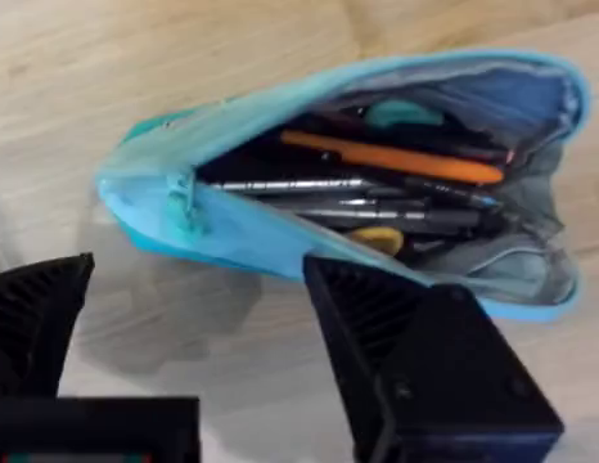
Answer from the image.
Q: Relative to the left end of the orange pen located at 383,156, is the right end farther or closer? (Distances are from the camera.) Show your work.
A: Ends: right 502,180; left 280,135
Axis, left to right (right, down, forward): [0.94, 0.18, 0.30]
Result: Farther
